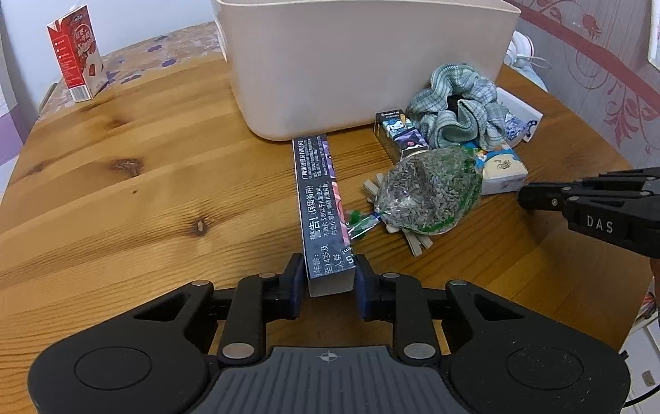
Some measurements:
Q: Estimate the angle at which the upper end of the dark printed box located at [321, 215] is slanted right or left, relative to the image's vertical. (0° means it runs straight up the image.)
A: Left by 10°.
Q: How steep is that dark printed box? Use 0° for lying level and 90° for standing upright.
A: 3°.
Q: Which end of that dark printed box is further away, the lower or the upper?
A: The upper end.
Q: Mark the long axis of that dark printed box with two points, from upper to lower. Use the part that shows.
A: [307, 136] and [336, 293]
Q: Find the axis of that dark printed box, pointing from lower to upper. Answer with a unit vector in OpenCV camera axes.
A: (-0.16, -0.73, 0.66)
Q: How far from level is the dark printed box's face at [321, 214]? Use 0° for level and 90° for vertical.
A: 13°.
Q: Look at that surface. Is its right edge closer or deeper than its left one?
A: Closer.
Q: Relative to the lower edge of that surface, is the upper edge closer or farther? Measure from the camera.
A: Farther.
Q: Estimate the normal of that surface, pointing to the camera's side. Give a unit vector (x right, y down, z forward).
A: (-0.20, -0.63, -0.75)
